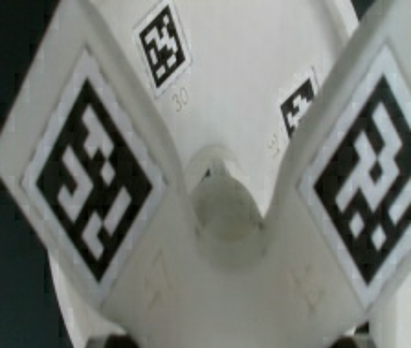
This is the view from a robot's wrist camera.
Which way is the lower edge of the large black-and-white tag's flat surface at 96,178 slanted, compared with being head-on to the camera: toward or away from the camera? Away
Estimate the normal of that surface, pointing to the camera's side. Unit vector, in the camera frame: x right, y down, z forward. x=0.01, y=0.27, z=-0.96
